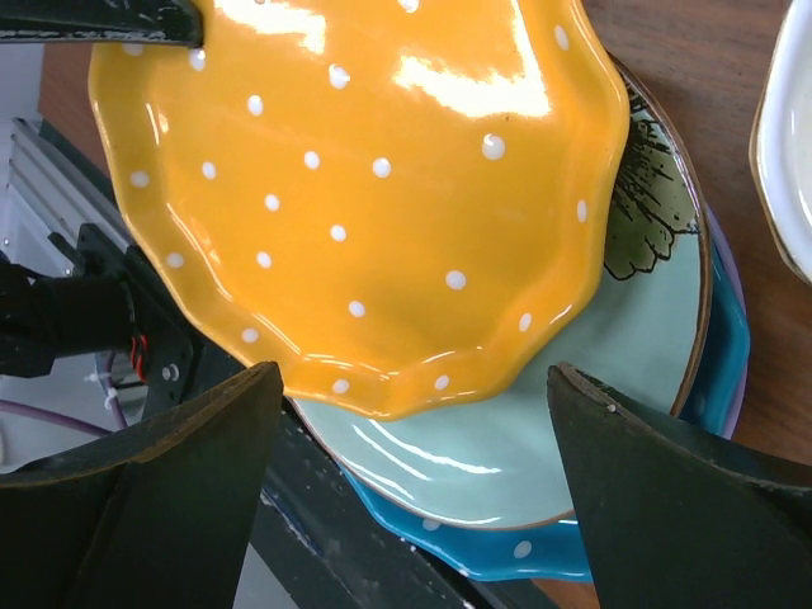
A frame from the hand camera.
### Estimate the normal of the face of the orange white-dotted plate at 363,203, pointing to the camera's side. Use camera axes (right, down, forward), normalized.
(-0.41, 0.36, -0.84)

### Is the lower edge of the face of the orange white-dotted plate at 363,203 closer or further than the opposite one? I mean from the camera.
Further.

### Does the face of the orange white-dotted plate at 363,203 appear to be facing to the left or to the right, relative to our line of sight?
Left.

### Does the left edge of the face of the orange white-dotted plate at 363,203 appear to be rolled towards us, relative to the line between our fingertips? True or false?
False.

